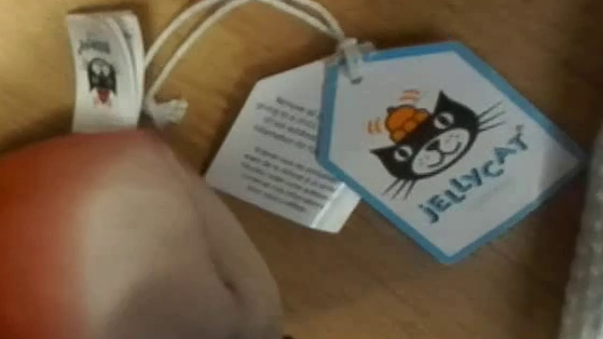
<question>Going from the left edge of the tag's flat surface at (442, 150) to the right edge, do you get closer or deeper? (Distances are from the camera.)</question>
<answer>deeper</answer>
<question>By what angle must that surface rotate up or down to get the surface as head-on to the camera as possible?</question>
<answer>turn it up by 21°</answer>
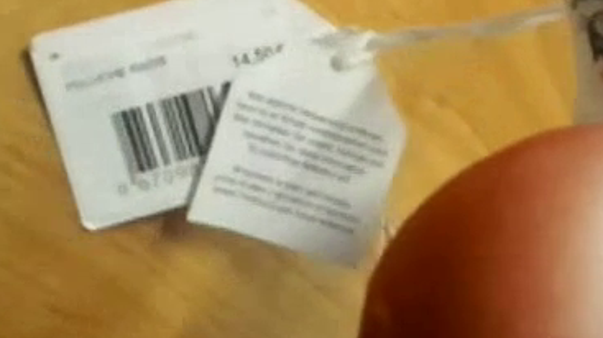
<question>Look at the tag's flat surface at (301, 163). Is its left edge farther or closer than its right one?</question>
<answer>closer</answer>
